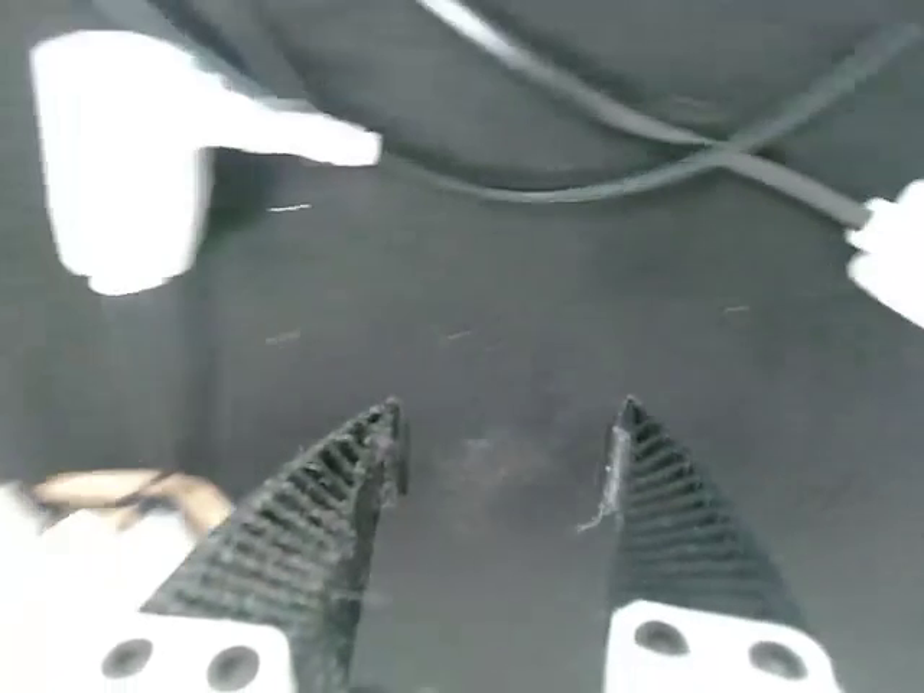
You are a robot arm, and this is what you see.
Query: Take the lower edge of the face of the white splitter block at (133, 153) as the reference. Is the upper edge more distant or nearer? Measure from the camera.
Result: nearer
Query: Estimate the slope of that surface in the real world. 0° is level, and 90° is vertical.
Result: 3°
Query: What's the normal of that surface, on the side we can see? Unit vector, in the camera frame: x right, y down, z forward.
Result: [0.03, 0.52, -0.86]
